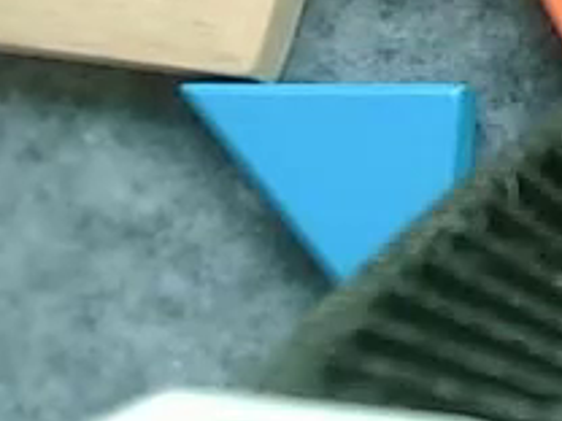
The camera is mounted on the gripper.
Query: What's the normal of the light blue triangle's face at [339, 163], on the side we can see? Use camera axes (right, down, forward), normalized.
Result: (-0.34, -0.07, -0.94)
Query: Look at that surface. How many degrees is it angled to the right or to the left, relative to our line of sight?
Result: 18° to the left
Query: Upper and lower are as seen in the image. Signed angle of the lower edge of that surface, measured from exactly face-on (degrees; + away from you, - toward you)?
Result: -6
